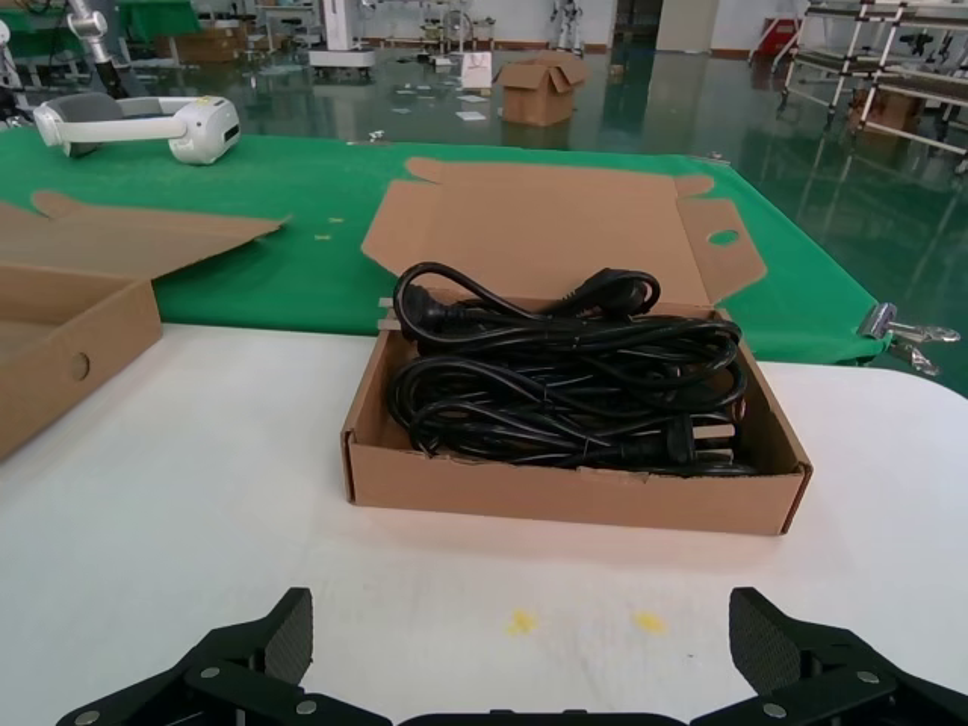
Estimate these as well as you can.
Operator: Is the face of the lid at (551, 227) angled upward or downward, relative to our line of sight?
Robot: upward
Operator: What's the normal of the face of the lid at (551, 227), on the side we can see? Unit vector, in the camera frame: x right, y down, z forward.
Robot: x=0.02, y=-0.71, z=-0.70
